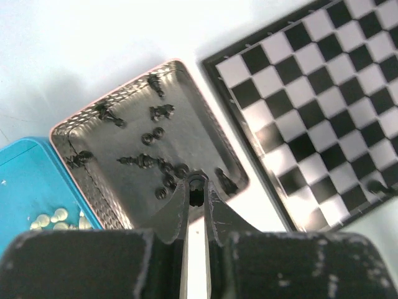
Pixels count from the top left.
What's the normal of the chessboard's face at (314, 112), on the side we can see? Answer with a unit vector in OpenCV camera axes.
(0.07, 0.03, -1.00)

